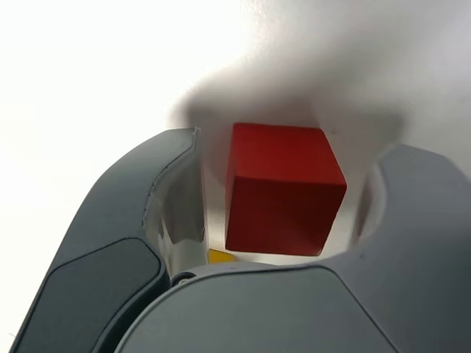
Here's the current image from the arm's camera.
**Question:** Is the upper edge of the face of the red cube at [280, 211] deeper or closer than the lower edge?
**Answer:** closer

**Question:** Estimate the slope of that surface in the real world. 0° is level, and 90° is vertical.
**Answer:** 8 degrees

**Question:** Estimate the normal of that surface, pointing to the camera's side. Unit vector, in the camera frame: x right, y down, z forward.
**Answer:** [0.05, 0.49, -0.87]

